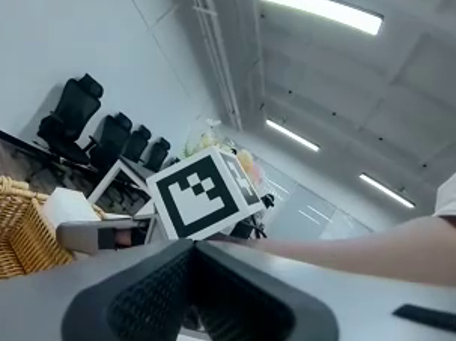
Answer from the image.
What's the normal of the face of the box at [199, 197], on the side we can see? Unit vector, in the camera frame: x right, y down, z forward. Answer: [-0.05, -0.24, -0.97]
